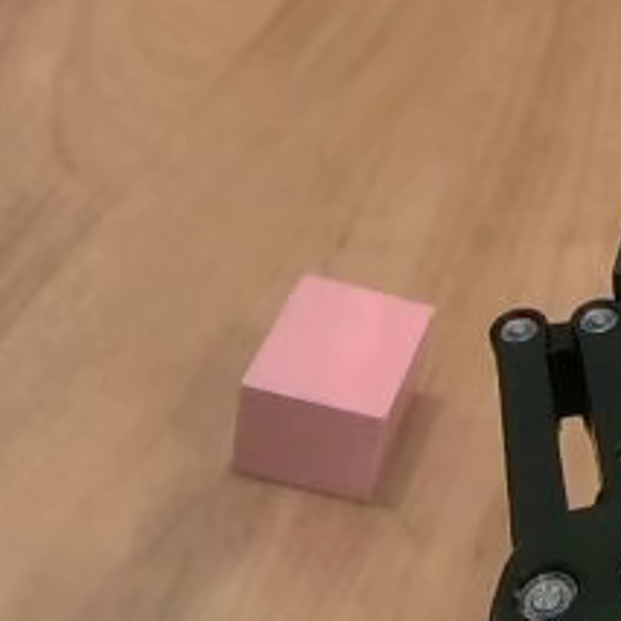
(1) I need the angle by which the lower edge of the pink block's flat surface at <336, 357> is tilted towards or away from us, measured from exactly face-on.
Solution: towards us by 37 degrees
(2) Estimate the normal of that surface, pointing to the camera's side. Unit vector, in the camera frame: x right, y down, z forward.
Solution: x=0.05, y=-0.63, z=-0.78
